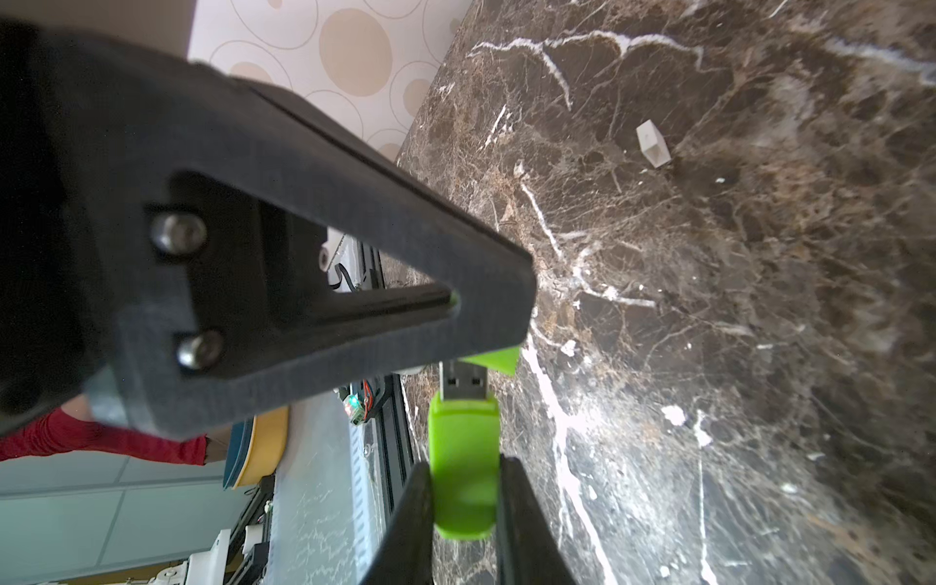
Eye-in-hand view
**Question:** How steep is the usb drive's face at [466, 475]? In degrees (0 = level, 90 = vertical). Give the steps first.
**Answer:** Normal (right, down, forward): (0.04, 0.19, -0.98)
Up: (-0.77, -0.24, -0.59)
Result: 60 degrees

